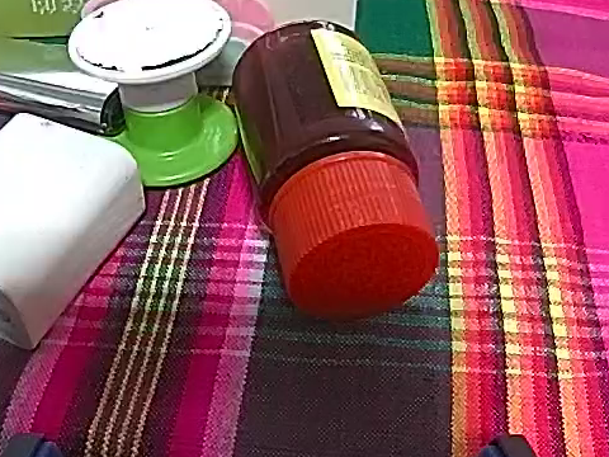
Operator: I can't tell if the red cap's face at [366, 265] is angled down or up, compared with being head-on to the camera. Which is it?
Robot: Down
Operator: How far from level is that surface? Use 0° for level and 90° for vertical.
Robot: 88 degrees
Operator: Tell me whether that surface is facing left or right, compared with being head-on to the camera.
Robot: Right
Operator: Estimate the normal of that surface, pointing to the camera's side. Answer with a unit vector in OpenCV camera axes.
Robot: (0.18, 0.69, -0.70)
